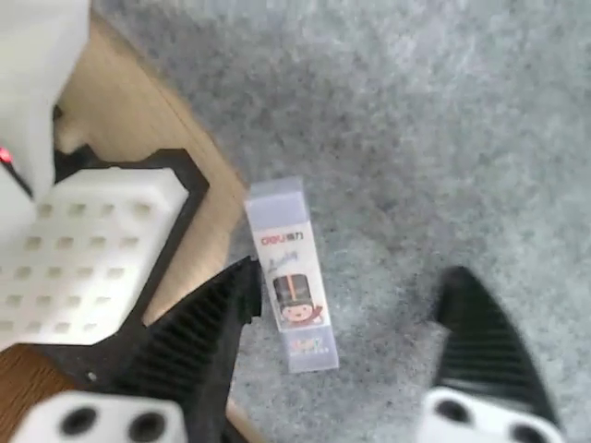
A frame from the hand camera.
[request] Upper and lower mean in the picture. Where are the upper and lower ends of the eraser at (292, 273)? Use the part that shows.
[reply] (268, 180) and (318, 372)
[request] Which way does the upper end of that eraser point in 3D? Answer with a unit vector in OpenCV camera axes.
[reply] (-0.21, -0.87, -0.44)
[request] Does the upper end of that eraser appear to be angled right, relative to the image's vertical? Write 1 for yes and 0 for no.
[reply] 0
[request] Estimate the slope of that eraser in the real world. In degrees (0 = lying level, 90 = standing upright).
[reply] 3 deg
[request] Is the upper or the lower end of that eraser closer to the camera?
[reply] upper
